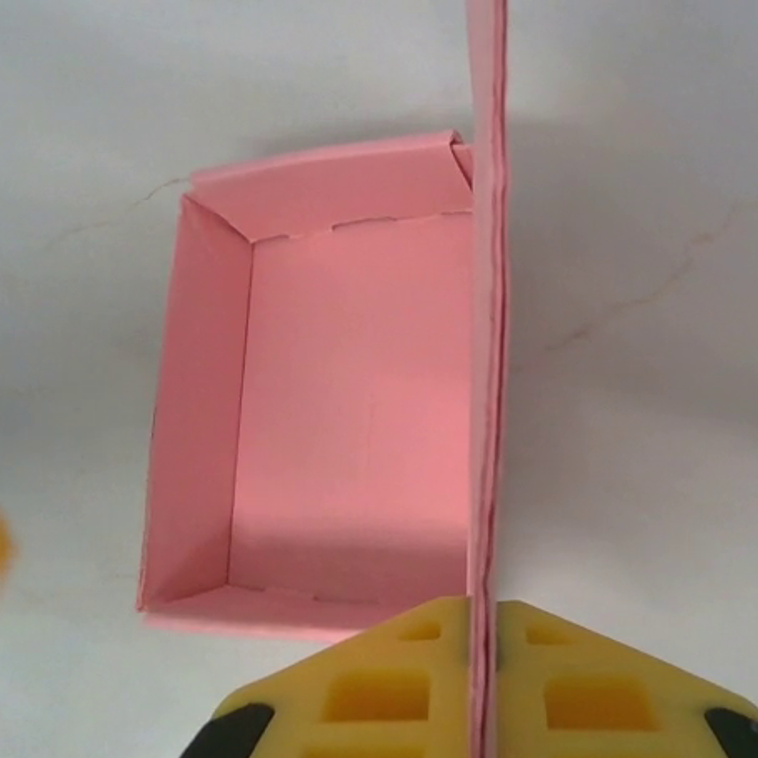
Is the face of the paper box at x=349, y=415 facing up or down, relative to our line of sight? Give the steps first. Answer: Normal (right, down, forward): x=-0.34, y=-0.21, z=-0.92
Result: up
